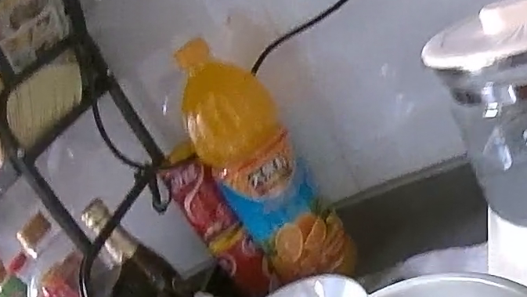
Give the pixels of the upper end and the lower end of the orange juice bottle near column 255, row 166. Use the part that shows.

column 186, row 43 and column 331, row 288

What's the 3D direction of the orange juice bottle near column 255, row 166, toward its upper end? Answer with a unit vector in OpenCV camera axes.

[-0.52, -0.84, -0.18]

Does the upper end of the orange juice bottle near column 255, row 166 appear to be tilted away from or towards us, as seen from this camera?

towards us

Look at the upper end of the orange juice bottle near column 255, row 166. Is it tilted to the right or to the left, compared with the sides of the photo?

to the left

